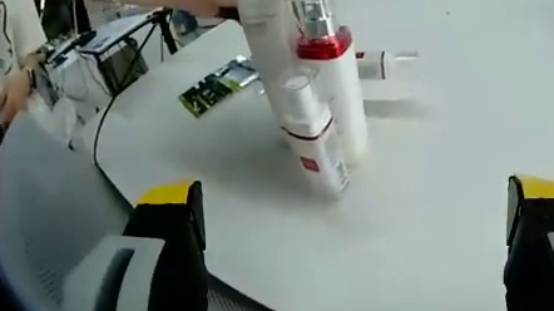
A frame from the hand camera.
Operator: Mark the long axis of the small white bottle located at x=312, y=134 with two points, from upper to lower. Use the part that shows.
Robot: x=290, y=69 and x=336, y=197
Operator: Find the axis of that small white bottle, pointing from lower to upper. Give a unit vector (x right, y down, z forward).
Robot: x=-0.34, y=-0.71, z=-0.61
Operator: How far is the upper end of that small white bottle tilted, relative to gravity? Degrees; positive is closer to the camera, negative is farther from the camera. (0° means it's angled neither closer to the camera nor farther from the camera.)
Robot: -5
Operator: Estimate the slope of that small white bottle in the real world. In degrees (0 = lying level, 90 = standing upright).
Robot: 85°
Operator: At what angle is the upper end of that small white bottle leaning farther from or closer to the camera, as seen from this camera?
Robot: closer by 39°
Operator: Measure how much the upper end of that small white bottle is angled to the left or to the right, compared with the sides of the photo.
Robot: left by 20°
